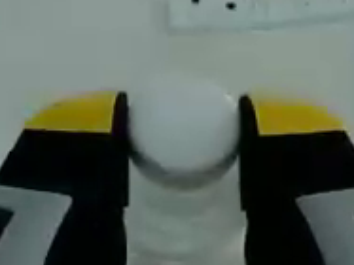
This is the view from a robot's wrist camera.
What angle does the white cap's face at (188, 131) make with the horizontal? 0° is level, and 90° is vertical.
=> 3°
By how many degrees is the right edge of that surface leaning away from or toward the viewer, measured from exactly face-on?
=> 0°
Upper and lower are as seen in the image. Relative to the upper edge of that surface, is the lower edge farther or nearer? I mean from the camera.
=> nearer
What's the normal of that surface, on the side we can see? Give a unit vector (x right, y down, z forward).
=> [-0.03, -0.42, -0.91]
